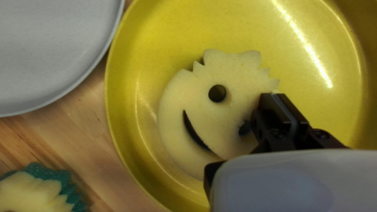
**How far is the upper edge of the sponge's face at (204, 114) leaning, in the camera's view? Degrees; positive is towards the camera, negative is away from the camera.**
5

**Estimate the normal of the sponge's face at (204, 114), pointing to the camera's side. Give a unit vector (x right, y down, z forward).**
x=-0.13, y=0.06, z=-0.99

